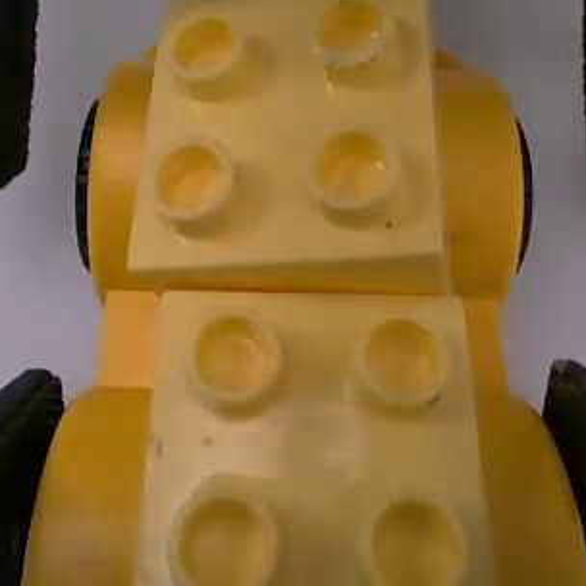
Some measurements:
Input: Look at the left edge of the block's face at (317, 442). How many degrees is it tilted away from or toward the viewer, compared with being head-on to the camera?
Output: toward by 3 degrees
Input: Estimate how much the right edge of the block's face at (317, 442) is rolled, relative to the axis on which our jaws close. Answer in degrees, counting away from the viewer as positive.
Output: 2
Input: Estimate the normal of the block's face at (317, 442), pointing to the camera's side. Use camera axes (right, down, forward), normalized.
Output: [0.02, -0.25, -0.97]
